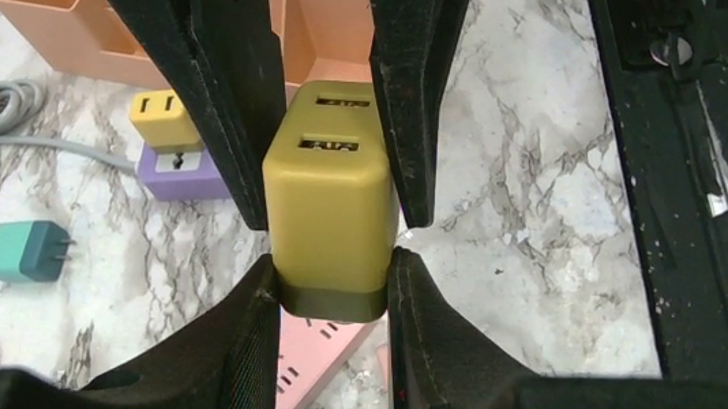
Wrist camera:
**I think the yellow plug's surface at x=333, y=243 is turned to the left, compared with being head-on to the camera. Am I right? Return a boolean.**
True

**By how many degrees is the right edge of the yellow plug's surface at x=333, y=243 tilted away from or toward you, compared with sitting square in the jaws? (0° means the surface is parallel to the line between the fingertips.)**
7 deg toward me.

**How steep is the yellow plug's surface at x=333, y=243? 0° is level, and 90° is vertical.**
62 deg.

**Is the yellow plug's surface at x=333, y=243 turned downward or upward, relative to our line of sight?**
Downward.

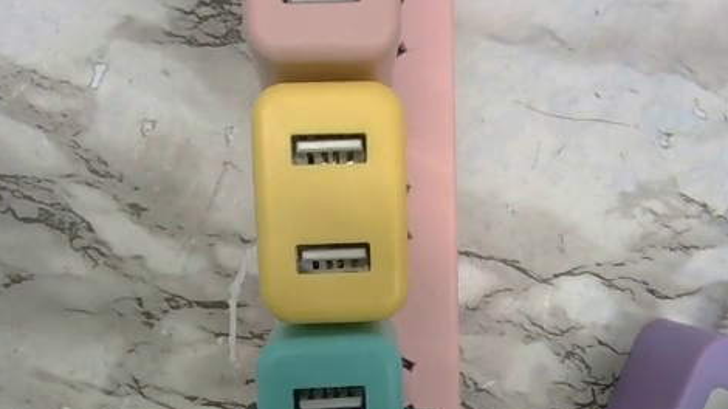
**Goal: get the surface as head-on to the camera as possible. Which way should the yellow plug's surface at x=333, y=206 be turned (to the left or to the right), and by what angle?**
0 deg.

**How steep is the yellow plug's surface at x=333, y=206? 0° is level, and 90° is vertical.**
6 deg.

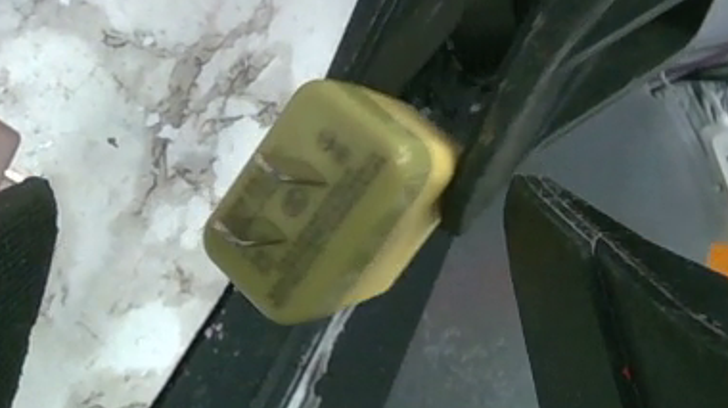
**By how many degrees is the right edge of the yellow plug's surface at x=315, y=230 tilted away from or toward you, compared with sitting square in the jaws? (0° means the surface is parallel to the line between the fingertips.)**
23 deg toward me.

